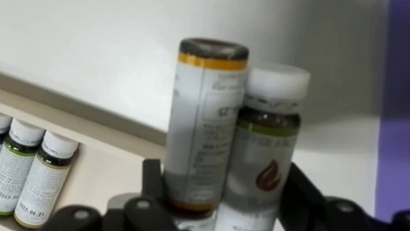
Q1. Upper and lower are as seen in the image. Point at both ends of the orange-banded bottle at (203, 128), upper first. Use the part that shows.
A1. (219, 40) and (188, 214)

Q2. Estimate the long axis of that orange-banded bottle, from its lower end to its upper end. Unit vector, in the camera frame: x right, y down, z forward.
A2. [0.16, -0.96, -0.24]

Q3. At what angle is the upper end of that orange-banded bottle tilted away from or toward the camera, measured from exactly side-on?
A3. 16 deg toward the camera

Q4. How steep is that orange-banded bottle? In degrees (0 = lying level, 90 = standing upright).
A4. 4 deg

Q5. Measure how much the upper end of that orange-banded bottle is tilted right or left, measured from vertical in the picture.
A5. 10 deg right

